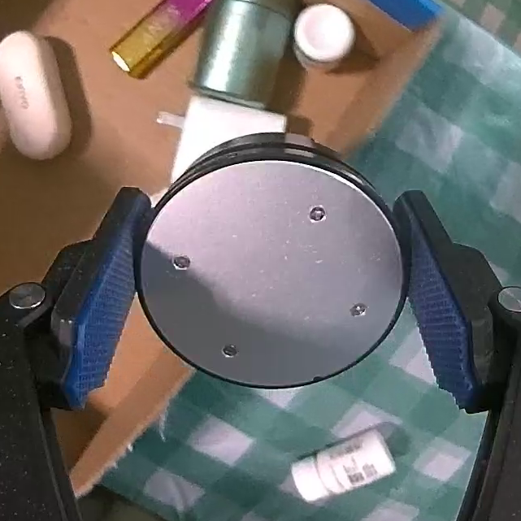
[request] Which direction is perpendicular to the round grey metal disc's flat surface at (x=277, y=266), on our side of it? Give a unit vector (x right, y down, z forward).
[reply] [-0.03, 0.37, -0.93]
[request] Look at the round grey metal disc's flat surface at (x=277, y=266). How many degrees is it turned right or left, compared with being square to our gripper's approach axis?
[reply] left by 1°
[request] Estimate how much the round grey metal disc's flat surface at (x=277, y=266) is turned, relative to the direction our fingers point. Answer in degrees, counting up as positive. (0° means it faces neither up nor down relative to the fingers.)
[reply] 15
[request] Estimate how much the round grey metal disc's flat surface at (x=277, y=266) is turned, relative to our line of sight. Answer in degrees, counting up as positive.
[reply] -22
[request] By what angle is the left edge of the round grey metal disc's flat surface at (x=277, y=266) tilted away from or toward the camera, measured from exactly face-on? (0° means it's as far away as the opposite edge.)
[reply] 0°
